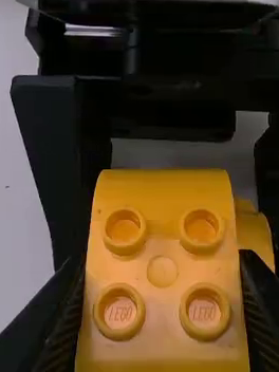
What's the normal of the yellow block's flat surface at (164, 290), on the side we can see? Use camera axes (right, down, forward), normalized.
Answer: (-0.07, -0.39, -0.92)
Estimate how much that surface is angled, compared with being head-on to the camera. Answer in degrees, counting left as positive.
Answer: 1
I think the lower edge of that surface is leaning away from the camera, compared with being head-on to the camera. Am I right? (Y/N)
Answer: N
